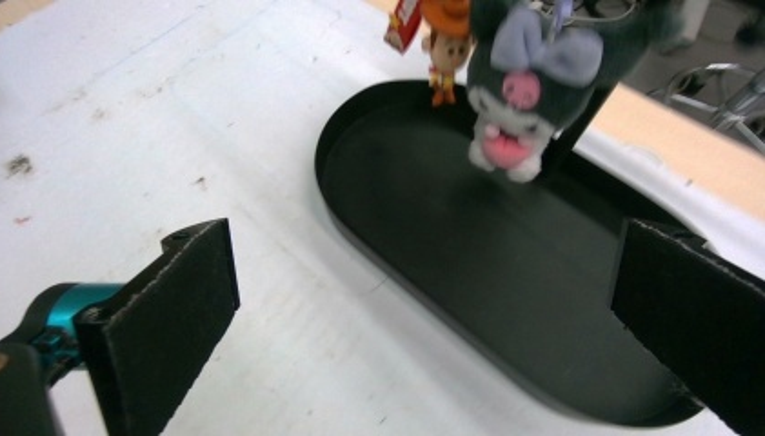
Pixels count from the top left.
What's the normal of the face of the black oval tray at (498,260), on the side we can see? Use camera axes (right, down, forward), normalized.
(-0.02, -0.44, -0.90)

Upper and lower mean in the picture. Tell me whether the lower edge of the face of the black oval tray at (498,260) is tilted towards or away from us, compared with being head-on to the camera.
towards us

